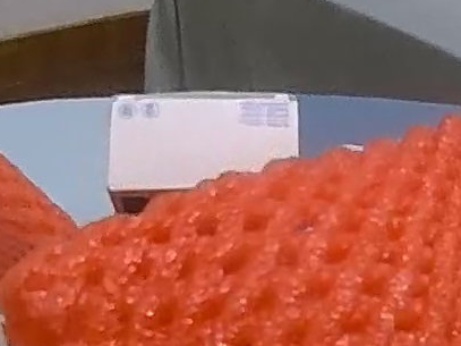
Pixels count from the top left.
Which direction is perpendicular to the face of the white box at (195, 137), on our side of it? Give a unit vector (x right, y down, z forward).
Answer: [0.06, -0.35, -0.93]
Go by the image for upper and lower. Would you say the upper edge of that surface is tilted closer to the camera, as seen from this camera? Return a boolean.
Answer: false
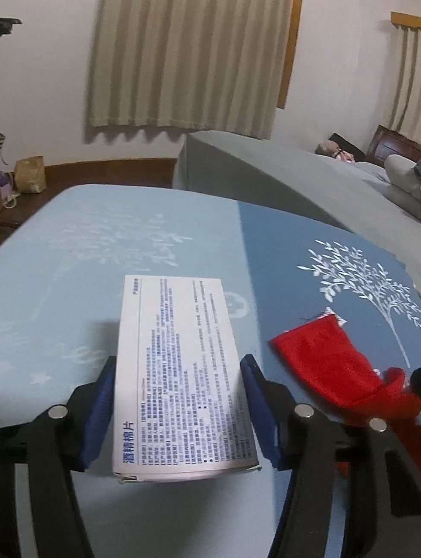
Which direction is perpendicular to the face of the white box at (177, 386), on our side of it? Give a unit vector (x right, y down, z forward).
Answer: [0.24, -0.74, -0.63]
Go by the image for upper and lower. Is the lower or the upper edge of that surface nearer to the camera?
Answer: lower
